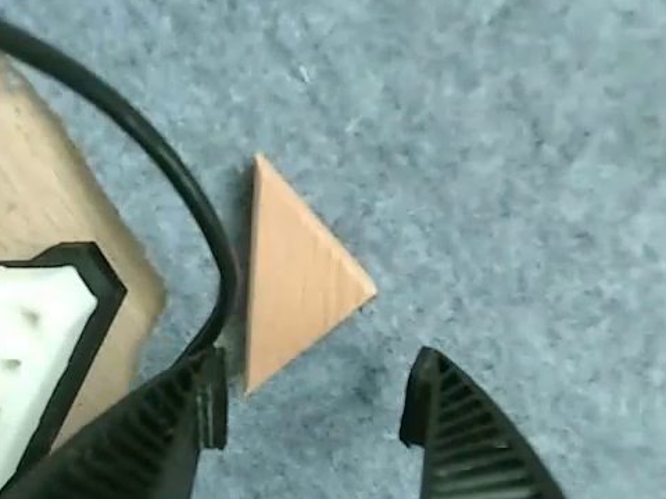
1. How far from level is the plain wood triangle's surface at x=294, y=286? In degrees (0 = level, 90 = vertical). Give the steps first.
Normal (right, down, forward): x=0.03, y=0.22, z=-0.97
Up: x=0.04, y=0.21, z=-0.98
Result: 1 degree
